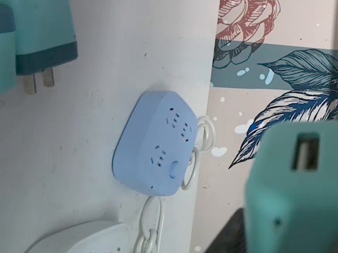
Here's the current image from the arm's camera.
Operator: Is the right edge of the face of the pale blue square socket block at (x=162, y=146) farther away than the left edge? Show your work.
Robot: Normal (right, down, forward): [0.85, 0.07, -0.52]
Result: yep
